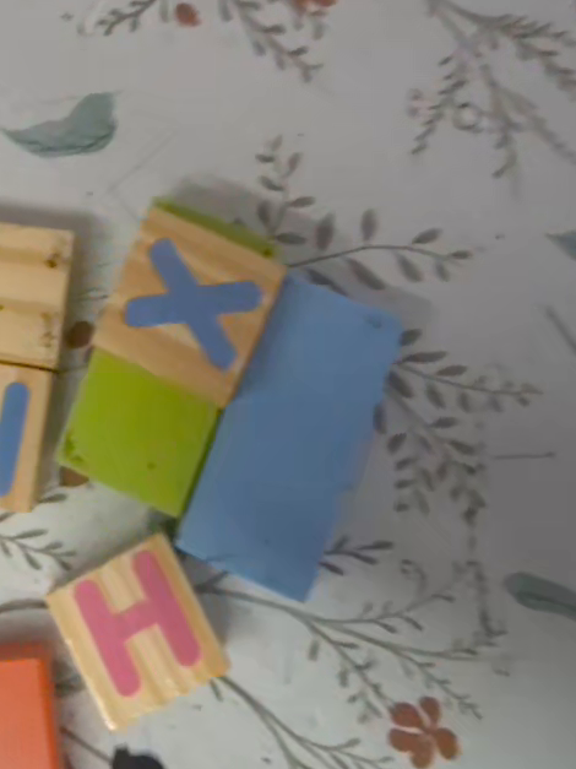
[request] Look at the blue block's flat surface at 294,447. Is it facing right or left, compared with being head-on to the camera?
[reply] Right
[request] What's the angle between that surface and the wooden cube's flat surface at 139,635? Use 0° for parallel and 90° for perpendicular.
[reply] 1 deg
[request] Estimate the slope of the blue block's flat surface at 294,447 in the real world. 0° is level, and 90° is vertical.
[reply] 3 deg
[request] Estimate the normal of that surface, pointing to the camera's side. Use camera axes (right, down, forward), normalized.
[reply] (0.14, -0.05, -0.99)
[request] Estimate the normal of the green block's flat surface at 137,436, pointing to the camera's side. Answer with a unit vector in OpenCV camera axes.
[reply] (0.15, -0.02, -0.99)
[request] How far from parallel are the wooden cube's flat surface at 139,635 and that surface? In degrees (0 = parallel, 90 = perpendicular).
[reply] 1 deg
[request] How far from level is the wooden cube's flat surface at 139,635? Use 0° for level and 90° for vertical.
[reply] 2 deg
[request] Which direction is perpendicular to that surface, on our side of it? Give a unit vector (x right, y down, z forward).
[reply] (0.14, -0.05, -0.99)
